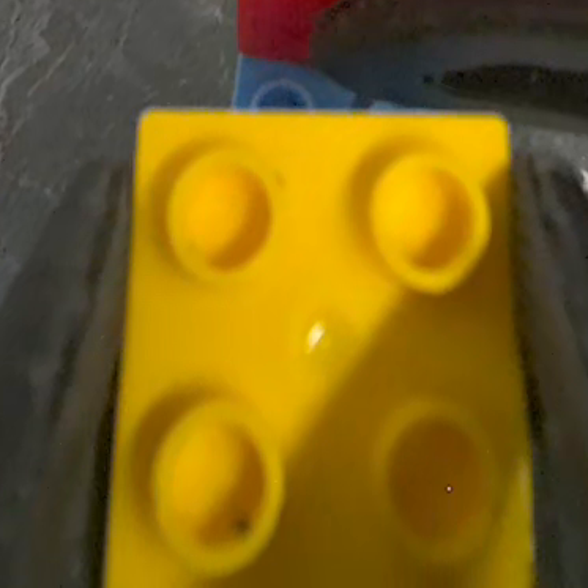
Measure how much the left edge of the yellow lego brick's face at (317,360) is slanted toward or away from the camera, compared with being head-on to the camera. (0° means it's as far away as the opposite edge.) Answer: toward the camera by 3 degrees
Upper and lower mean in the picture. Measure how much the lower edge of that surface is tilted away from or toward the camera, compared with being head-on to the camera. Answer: toward the camera by 3 degrees
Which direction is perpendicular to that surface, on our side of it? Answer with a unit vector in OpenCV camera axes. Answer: (0.04, -0.10, -0.99)
